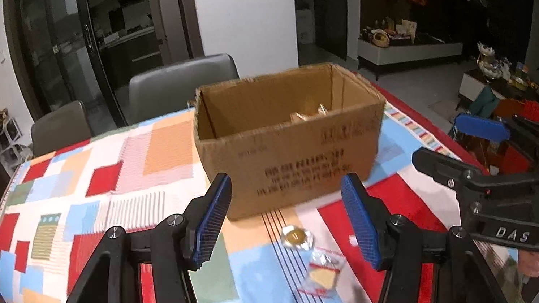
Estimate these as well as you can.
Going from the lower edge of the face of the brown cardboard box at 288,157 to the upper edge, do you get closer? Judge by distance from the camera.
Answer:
Yes.
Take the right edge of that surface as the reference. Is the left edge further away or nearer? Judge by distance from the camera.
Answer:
Nearer.
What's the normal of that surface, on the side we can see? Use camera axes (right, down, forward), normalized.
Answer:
(0.23, 0.64, -0.73)
